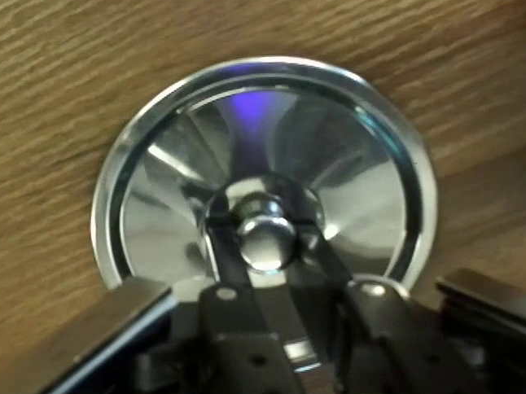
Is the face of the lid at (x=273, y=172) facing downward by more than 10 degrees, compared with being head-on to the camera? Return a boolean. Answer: True
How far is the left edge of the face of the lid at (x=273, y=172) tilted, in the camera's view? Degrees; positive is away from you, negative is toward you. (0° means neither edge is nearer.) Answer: -8
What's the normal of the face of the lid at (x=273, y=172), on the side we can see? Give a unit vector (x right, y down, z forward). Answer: [0.11, 0.35, -0.93]
